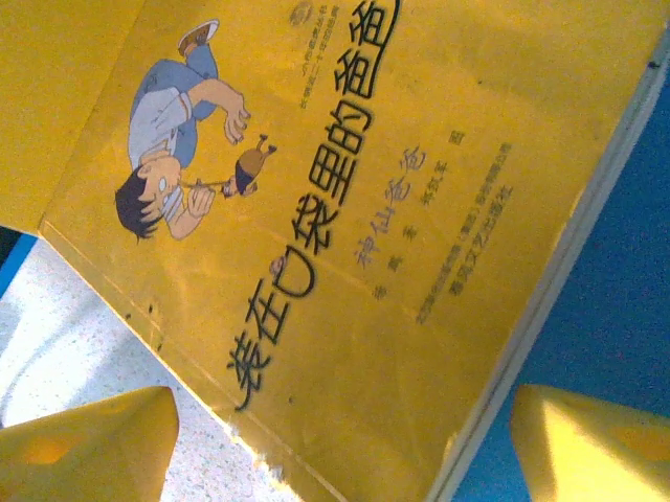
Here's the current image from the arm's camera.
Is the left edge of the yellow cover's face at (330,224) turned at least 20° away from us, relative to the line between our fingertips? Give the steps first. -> Normal (right, down, forward): x=-0.50, y=-0.24, z=-0.83
Line between the fingertips: x=1.00, y=-0.01, z=-0.01
Result: yes
